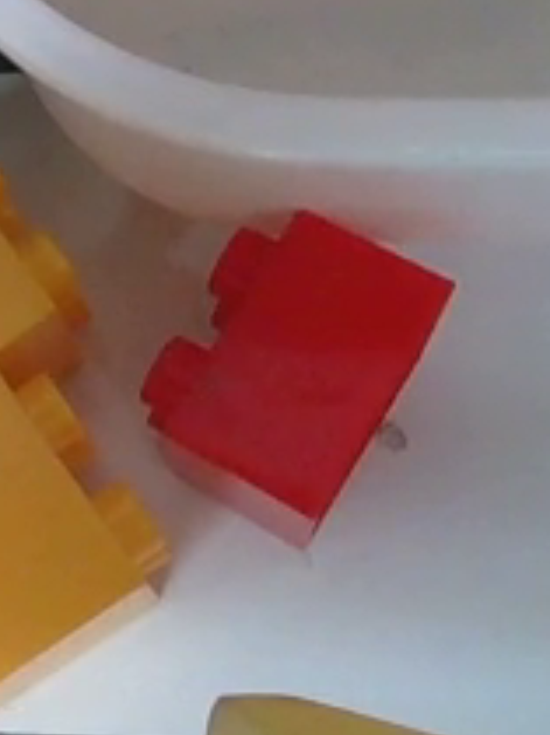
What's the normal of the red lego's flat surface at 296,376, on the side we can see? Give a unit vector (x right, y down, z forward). [-0.02, -0.20, -0.98]
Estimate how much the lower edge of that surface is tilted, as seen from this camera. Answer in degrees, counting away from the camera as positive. -11
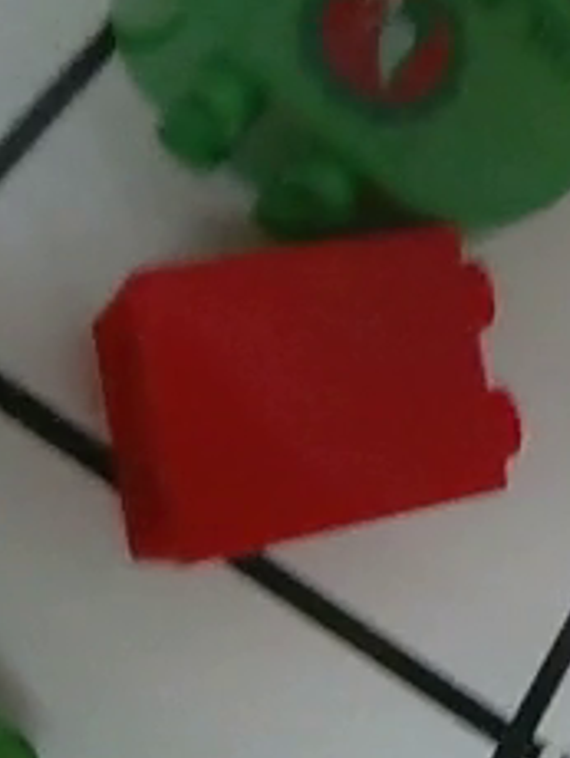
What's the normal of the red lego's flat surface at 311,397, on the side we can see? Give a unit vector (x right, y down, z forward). [0.26, -0.11, -0.96]
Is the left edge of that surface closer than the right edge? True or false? True.
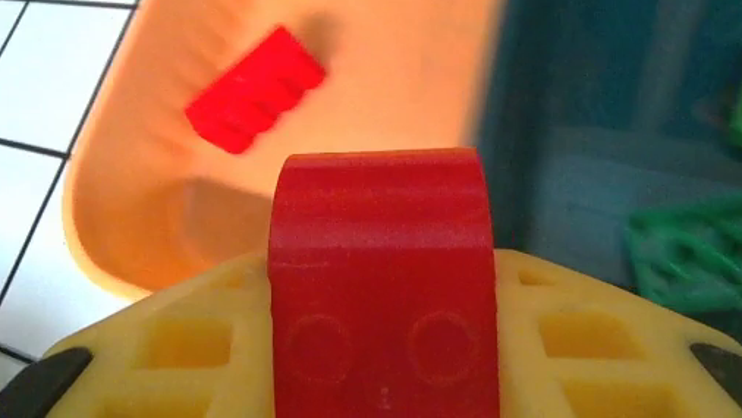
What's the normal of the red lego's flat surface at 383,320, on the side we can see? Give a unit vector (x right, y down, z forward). [-0.12, 0.18, -0.98]
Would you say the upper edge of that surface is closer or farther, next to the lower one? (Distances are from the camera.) Closer.
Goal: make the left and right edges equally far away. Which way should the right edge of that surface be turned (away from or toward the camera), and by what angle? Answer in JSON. {"turn": "away", "degrees": 6}
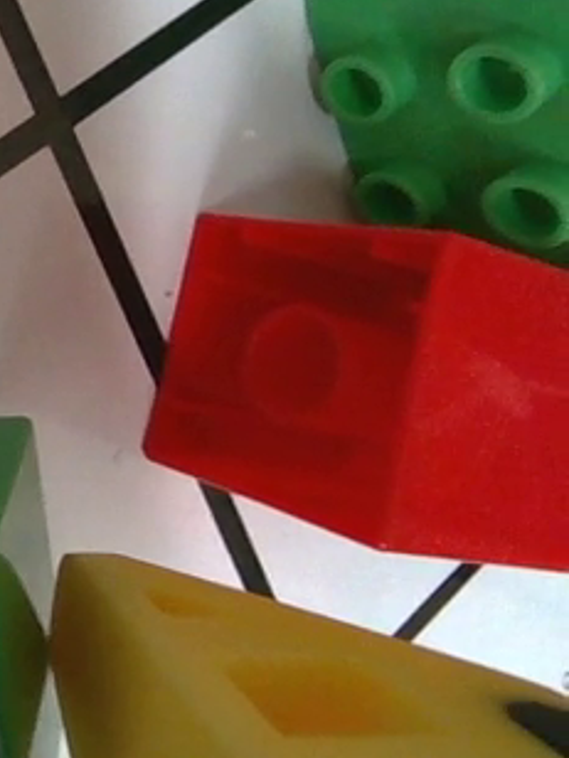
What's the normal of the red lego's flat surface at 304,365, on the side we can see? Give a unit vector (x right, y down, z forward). [-0.61, -0.13, -0.79]
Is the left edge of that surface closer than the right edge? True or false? False.
